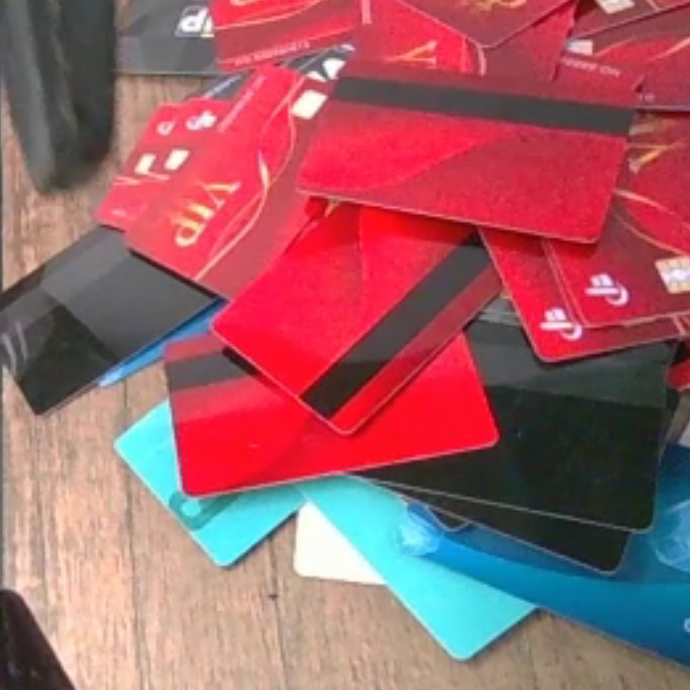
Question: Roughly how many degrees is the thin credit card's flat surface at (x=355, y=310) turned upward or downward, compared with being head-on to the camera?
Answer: 30 degrees up

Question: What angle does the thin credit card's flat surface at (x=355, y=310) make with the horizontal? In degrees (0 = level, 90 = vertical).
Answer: 3 degrees

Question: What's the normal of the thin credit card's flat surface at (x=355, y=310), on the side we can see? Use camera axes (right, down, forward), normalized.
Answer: (-0.03, -0.47, -0.88)

